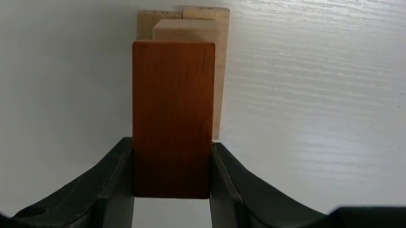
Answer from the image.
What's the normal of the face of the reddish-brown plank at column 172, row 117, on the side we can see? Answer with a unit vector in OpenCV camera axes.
[0.03, 0.26, -0.96]
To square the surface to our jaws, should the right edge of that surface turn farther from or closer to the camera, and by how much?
turn it farther from the camera by 3°
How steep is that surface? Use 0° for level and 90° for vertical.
7°
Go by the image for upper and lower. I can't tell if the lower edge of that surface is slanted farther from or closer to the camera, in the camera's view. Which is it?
farther
